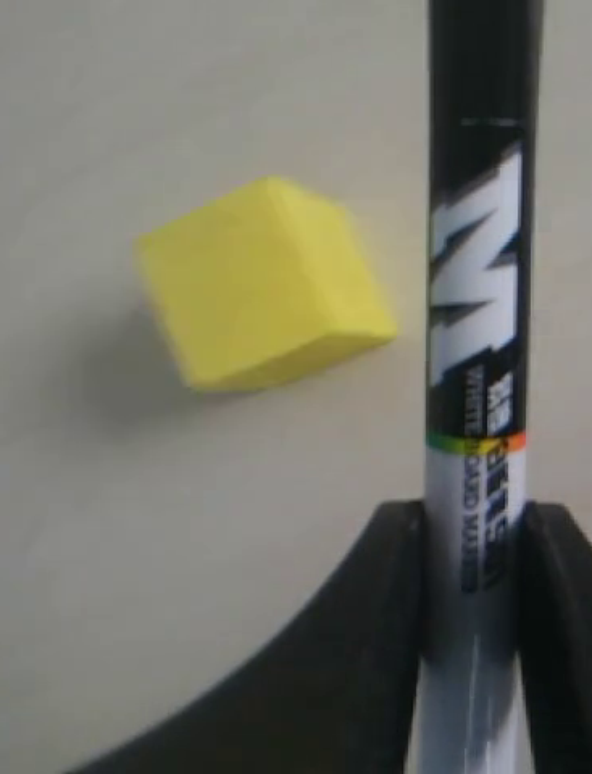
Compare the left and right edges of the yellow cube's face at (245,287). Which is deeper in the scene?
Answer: left
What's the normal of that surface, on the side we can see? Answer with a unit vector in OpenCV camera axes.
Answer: (-0.45, 0.01, -0.89)
